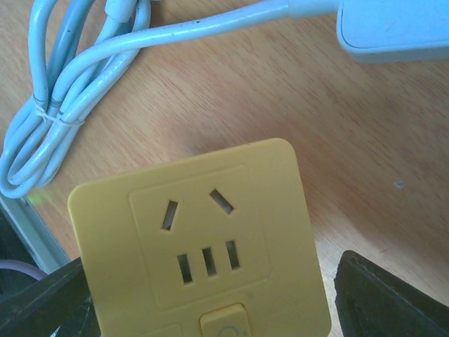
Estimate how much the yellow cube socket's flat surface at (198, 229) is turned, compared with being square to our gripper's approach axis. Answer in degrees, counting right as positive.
8
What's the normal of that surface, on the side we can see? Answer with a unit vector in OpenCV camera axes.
[0.12, -0.03, -0.99]
